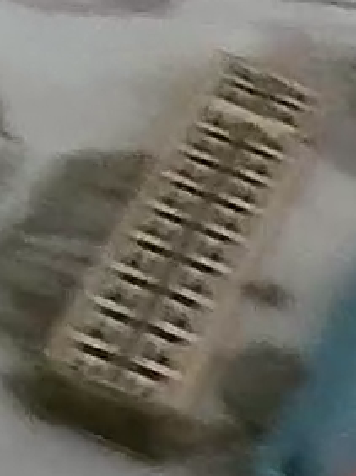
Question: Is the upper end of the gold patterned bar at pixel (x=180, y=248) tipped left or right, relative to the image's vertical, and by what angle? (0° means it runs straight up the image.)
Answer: 25° right

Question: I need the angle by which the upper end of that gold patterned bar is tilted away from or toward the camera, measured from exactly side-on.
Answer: 41° away

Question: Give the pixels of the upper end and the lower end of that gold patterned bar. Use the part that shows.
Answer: (x=273, y=63) and (x=95, y=439)

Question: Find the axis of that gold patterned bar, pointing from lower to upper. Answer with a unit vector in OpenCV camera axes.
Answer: (0.32, -0.70, 0.64)

